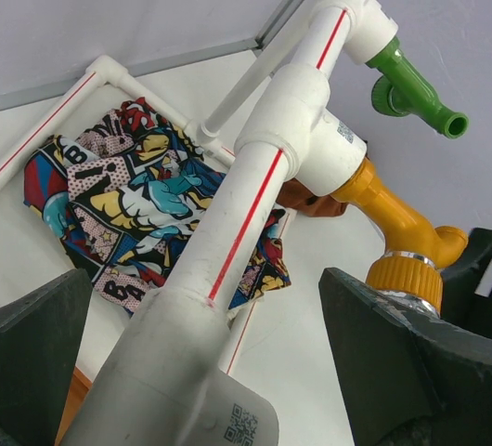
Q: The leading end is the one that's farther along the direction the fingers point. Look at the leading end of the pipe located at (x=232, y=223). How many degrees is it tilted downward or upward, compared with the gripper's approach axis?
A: 0 degrees
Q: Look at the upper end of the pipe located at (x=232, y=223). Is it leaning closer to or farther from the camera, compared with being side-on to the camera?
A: farther
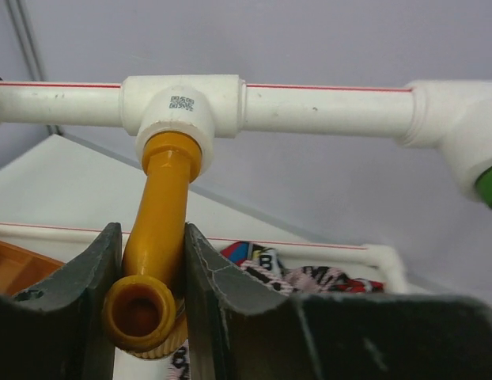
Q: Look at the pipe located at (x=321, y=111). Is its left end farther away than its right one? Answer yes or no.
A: no
